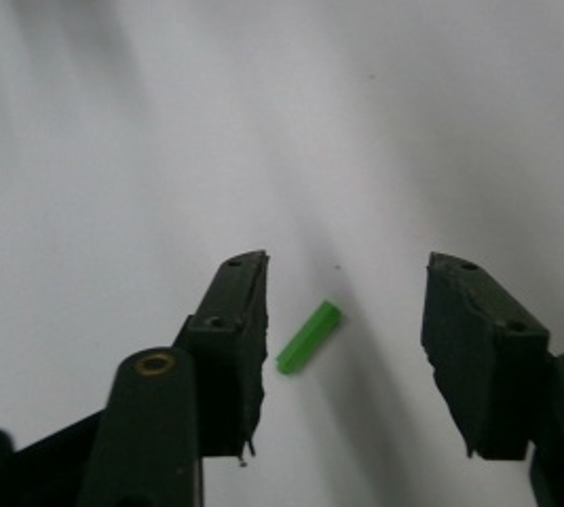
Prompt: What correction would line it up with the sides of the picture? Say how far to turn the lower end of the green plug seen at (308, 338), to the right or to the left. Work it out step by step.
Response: Ends: lower (281, 372); upper (335, 306)
Result: turn it to the right by 39°

